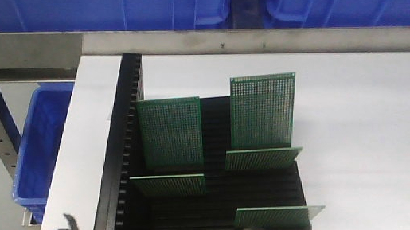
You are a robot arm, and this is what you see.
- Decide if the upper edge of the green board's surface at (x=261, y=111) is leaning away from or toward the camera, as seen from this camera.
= toward
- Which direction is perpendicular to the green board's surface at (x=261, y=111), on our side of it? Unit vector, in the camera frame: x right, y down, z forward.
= x=0.04, y=0.41, z=-0.91
